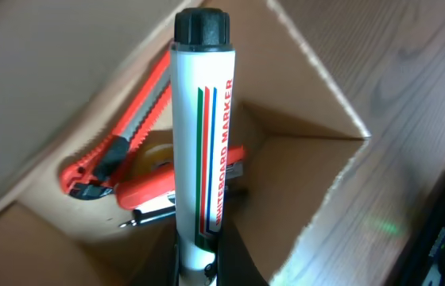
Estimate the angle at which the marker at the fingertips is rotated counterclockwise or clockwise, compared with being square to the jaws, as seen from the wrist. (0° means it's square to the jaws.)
Clockwise by 1°.
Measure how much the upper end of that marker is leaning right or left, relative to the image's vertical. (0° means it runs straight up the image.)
Right by 3°.
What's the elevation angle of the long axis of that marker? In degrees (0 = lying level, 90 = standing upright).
18°.
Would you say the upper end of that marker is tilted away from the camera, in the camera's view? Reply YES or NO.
NO
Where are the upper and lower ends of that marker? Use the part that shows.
207,8 and 194,285
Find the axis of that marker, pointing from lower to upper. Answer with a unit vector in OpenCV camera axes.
[0.07, -0.92, -0.38]
